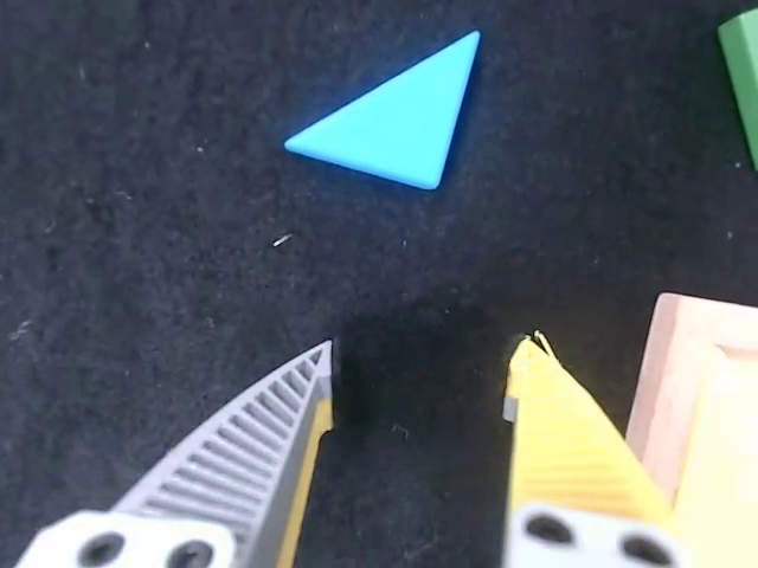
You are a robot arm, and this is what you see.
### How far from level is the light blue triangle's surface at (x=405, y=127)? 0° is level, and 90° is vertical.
6°.

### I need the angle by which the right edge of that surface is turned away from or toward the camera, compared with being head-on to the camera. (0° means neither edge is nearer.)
Away from the camera by 7°.

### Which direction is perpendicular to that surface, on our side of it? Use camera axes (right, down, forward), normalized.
x=0.07, y=0.01, z=-1.00

